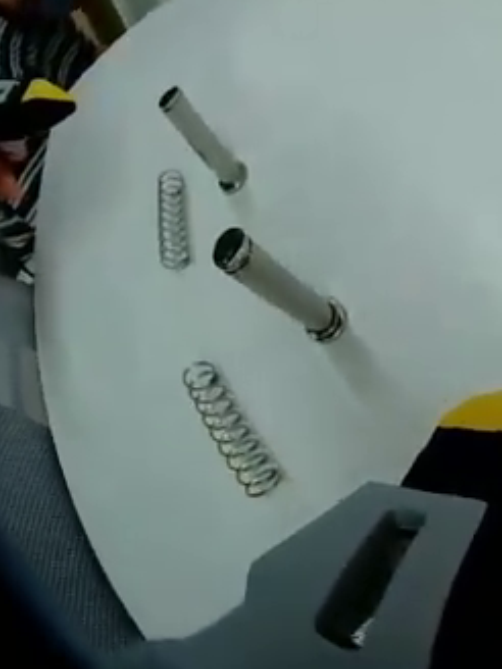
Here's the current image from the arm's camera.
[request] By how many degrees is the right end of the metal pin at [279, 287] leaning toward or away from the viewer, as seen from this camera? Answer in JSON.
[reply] {"direction": "away", "degrees": 51}
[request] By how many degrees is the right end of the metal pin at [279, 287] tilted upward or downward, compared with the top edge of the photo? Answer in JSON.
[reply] {"direction": "down", "degrees": 37}
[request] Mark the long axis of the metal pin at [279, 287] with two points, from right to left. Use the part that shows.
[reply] [342, 331] and [218, 238]
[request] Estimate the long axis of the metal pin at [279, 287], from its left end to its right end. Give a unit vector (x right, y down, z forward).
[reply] [0.60, 0.27, 0.75]
